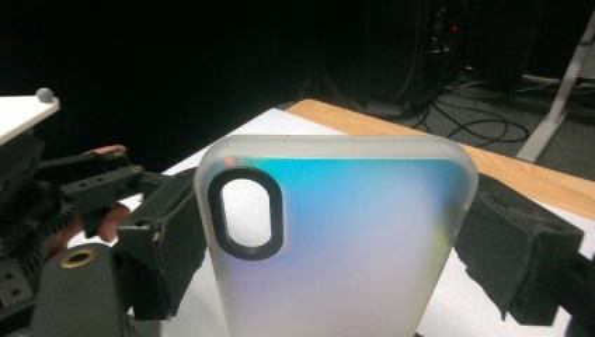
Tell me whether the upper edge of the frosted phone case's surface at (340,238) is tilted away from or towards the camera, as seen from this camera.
towards

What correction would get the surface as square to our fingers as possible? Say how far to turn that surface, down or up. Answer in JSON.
{"turn": "up", "degrees": 12}

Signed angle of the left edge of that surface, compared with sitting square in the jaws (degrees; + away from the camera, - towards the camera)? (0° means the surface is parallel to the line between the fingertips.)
0

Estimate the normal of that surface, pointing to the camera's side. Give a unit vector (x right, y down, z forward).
x=0.01, y=0.49, z=-0.87

